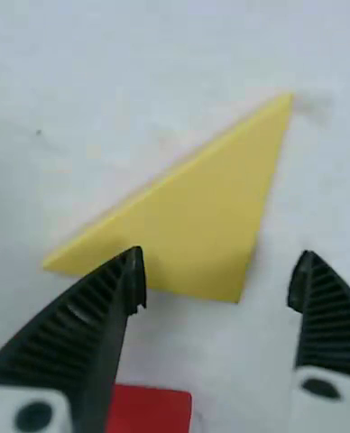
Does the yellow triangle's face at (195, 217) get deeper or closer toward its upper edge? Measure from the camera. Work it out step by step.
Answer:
Normal (right, down, forward): x=-0.11, y=0.30, z=-0.95
Result: closer
